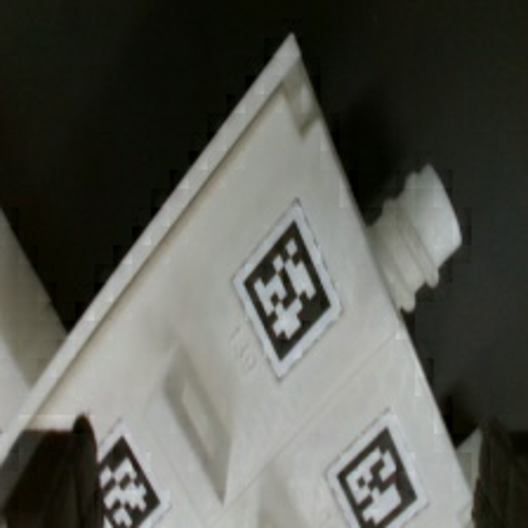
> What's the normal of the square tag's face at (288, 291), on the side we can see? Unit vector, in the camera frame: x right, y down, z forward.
(-0.07, 0.35, -0.94)
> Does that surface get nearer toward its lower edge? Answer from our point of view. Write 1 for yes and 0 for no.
0
